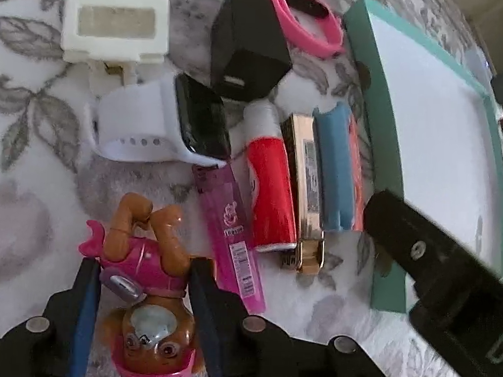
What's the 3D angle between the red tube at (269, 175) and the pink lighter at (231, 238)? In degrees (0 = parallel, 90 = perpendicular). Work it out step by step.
Ends: upper (258, 100); lower (276, 250)
Axis, lower to upper (right, down, forward): [-0.09, -0.96, 0.25]
Other ends: upper (206, 161); lower (252, 315)
Other axis, lower to upper: [-0.32, -0.95, 0.06]
Result: 17°
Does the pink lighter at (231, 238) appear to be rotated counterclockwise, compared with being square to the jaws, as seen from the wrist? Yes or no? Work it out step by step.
Ends: upper (206, 161); lower (252, 315)
Axis, lower to upper (right, down, forward): [-0.32, -0.95, 0.06]
Fingers: [-0.35, -0.27, 0.90]
Result: Yes
